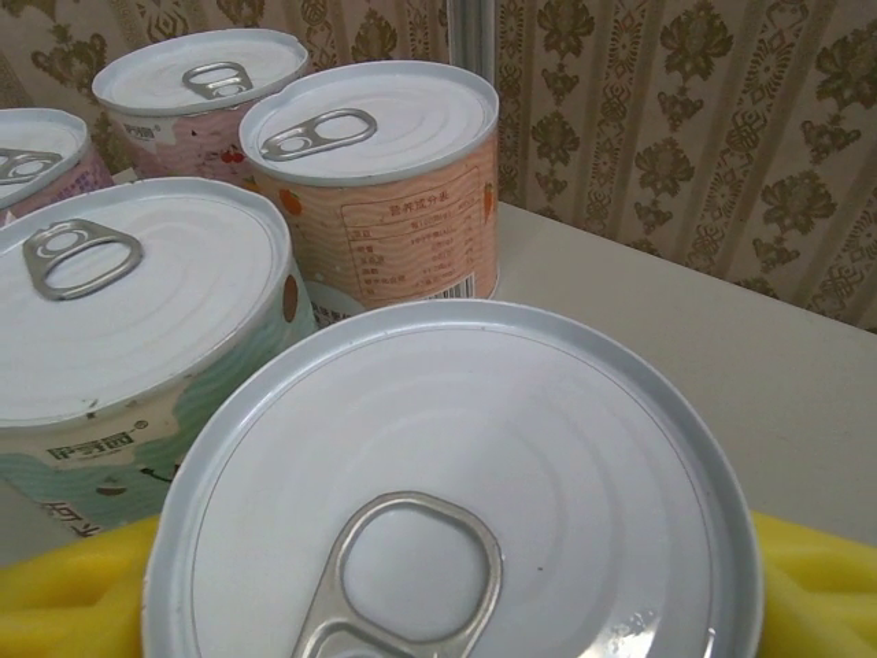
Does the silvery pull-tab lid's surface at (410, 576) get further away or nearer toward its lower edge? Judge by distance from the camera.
nearer
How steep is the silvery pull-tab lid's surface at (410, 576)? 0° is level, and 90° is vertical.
0 deg
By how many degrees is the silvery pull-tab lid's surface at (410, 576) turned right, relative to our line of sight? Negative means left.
-6
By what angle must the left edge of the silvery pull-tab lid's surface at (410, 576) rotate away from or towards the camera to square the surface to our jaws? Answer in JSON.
{"turn": "towards", "degrees": 2}
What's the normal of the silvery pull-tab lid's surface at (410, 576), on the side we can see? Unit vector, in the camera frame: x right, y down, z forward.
[-0.06, -0.70, -0.71]
